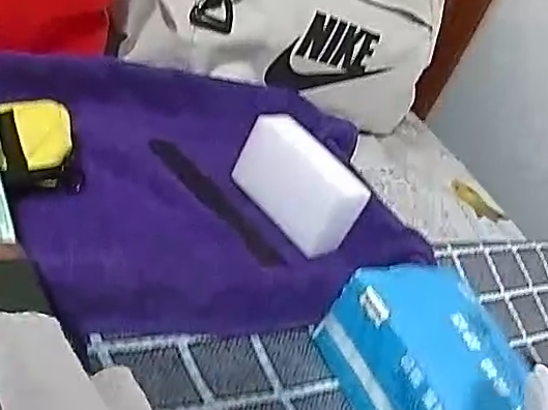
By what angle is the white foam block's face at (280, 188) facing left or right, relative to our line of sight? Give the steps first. Normal (right, down, forward): (-0.60, 0.08, -0.80)
Result: Left by 36 degrees.
